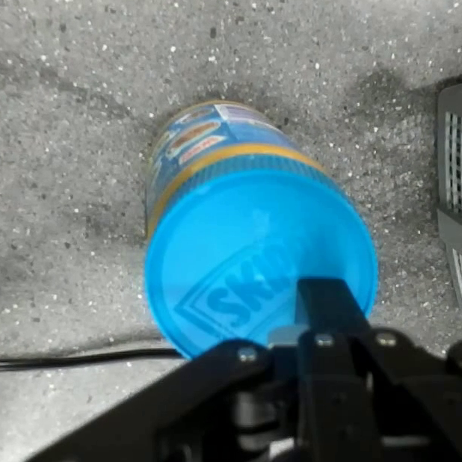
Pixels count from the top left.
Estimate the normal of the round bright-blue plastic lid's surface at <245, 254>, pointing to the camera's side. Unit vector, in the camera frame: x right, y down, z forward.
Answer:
[0.06, 0.29, -0.96]
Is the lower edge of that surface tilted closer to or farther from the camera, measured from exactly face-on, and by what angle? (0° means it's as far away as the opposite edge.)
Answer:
farther by 19 degrees
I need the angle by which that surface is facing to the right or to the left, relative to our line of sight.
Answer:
right by 5 degrees
